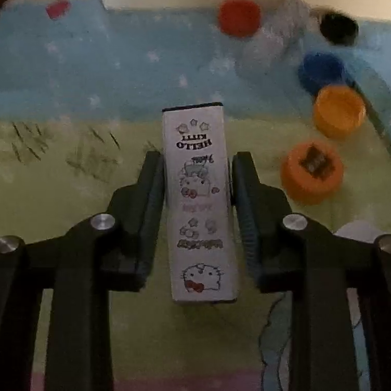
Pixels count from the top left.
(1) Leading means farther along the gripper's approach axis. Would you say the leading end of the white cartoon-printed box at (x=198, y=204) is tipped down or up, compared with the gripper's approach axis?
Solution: up
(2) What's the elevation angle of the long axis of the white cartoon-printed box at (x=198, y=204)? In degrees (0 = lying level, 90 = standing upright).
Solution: 19 degrees
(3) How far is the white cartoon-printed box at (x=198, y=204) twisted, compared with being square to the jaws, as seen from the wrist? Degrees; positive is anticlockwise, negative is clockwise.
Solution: 6
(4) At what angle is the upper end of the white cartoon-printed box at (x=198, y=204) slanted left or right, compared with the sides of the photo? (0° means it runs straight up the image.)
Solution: 5 degrees left
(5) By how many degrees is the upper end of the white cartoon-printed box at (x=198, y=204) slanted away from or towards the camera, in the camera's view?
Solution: 1 degree away from the camera
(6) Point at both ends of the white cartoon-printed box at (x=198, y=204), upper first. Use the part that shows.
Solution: (x=190, y=104) and (x=206, y=302)
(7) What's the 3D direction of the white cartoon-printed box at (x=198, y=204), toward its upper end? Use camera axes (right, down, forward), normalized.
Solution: [-0.08, -1.00, 0.04]
